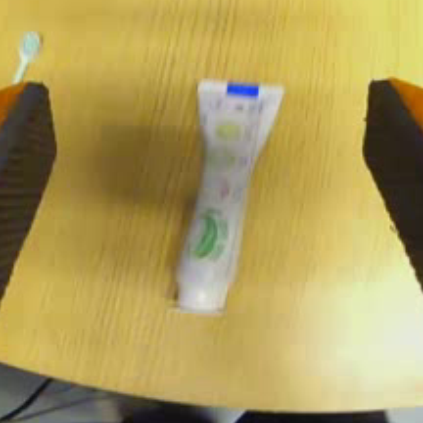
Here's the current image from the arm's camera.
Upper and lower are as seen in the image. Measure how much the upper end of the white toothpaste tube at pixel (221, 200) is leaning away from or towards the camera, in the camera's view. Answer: 10° away
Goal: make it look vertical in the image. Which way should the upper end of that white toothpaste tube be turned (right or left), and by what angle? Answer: turn it 11° left
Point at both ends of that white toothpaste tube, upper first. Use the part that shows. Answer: (243, 81) and (196, 314)
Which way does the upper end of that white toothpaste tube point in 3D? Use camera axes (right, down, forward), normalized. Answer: [0.16, -0.98, 0.15]
